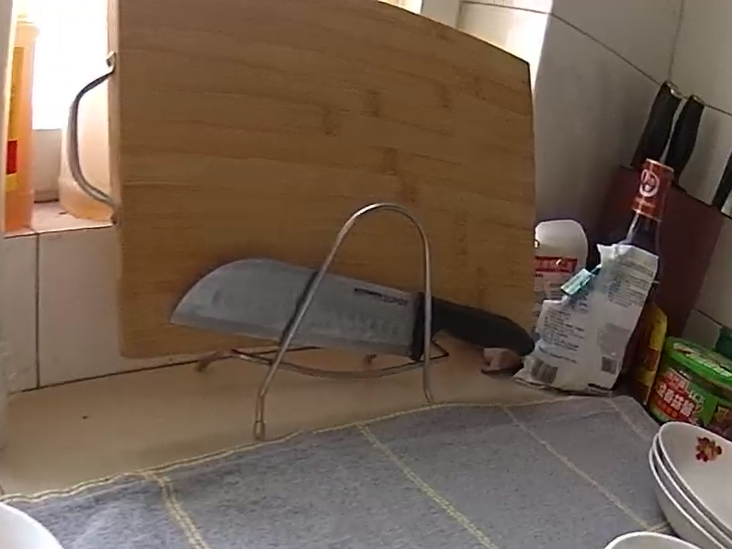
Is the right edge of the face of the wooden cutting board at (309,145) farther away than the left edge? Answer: Yes
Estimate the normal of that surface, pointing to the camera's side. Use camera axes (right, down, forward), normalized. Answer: x=0.66, y=0.00, z=-0.75
